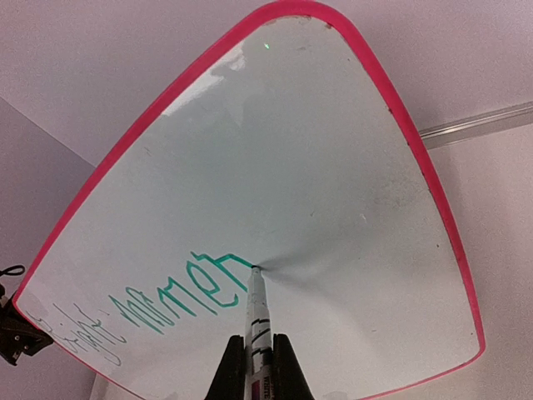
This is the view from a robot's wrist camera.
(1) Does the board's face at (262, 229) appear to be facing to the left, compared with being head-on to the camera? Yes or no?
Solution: Yes
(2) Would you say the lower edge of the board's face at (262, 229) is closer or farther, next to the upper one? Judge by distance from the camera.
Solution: Farther
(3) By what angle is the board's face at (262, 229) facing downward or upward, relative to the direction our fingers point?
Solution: Downward by 5 degrees
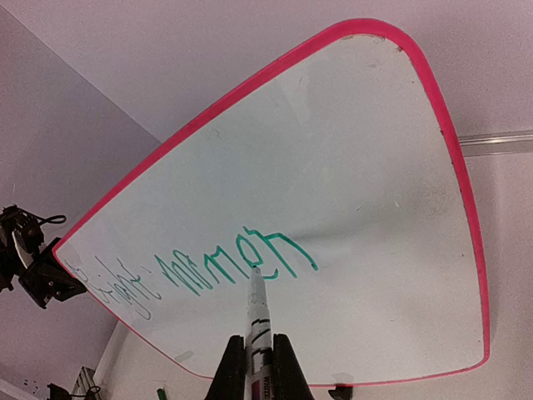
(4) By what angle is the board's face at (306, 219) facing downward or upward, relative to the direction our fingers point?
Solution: Downward by 10 degrees
